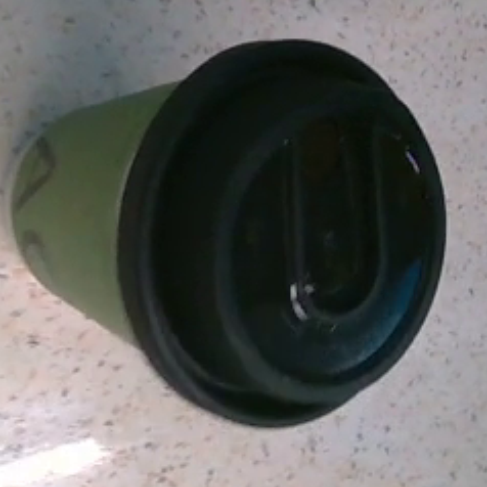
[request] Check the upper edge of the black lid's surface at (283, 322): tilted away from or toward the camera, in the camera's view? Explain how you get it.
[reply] Normal (right, down, forward): (0.60, 0.11, -0.79)
Result: toward the camera
